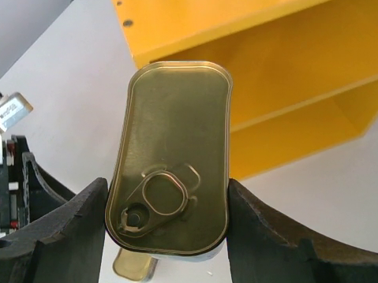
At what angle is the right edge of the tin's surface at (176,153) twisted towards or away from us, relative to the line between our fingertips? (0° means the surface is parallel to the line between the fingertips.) towards by 7 deg
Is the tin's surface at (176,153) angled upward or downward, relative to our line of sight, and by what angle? up by 25 deg
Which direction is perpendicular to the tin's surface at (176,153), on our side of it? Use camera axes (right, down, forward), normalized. [-0.06, -0.45, -0.89]
